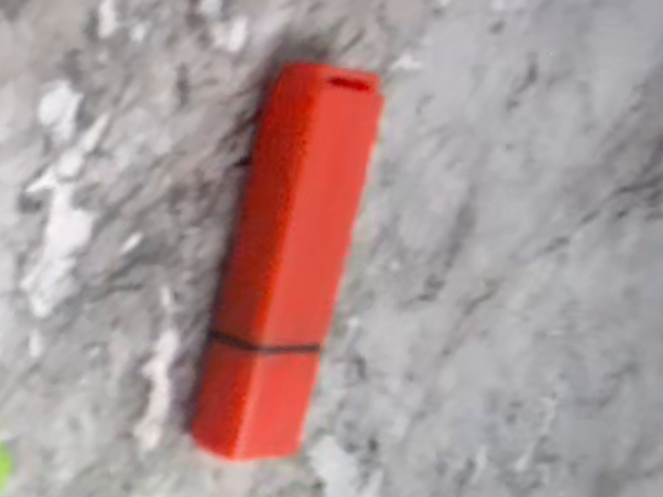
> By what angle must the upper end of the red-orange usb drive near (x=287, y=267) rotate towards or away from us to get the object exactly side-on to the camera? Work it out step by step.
Ends: upper (x=339, y=67); lower (x=236, y=461)
Axis, lower to upper (right, down, forward): x=0.24, y=-0.97, z=-0.09
Result: Turn it 6° away from us.
